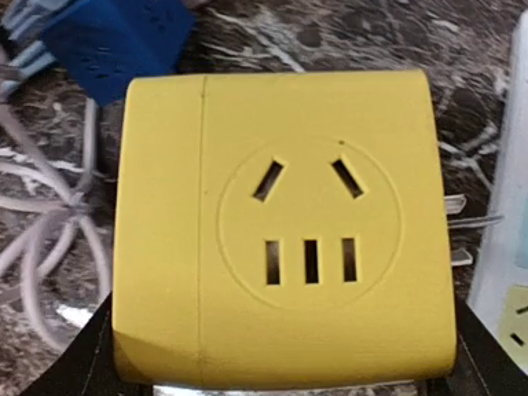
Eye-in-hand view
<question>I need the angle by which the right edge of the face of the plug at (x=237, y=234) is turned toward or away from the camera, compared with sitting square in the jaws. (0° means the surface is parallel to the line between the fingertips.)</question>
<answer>away by 1°</answer>
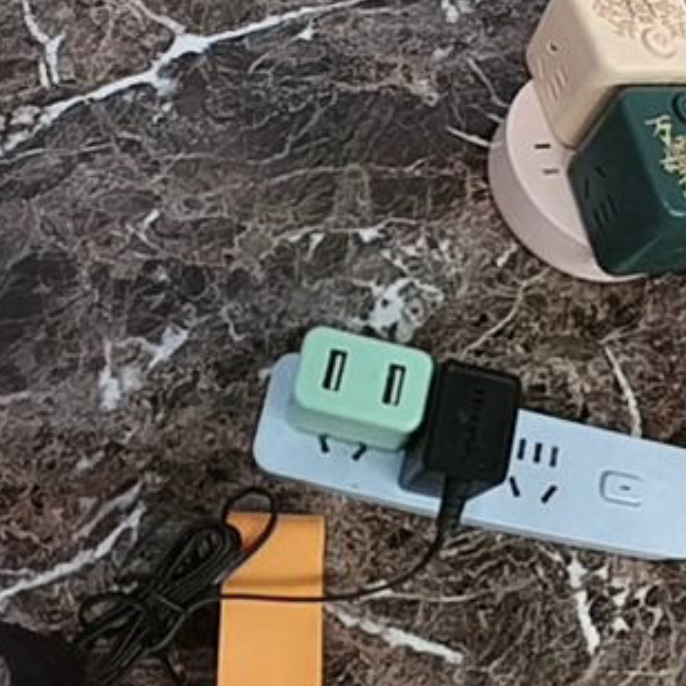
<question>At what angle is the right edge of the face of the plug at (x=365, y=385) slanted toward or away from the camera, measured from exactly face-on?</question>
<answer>away by 6°</answer>
